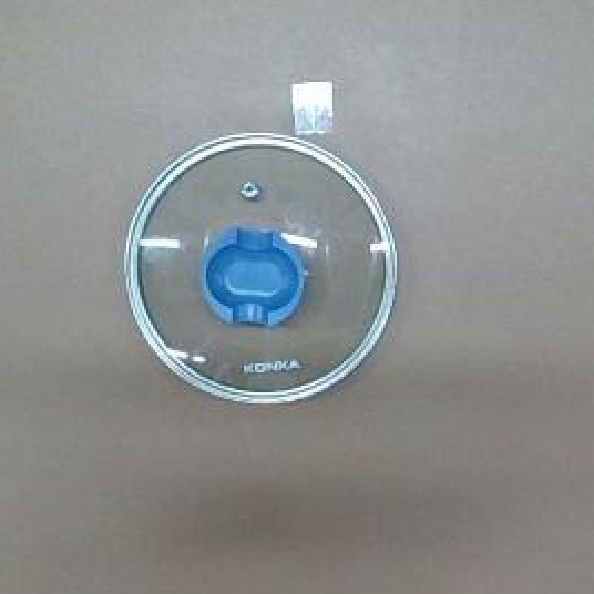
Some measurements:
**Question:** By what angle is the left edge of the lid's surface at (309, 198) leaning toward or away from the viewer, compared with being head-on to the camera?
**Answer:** 1° away from the viewer

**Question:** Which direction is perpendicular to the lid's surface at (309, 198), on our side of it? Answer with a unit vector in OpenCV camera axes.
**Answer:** (-0.03, 0.10, -0.99)

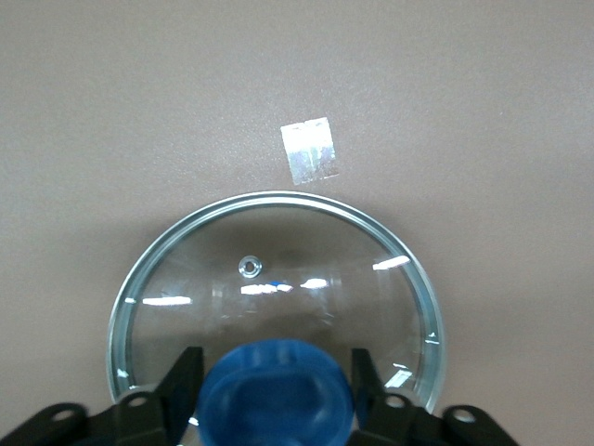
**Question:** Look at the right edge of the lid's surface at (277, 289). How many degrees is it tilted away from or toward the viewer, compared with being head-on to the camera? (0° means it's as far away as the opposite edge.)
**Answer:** 0°

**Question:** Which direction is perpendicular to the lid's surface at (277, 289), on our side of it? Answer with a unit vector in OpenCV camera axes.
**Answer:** (0.05, 0.07, -1.00)

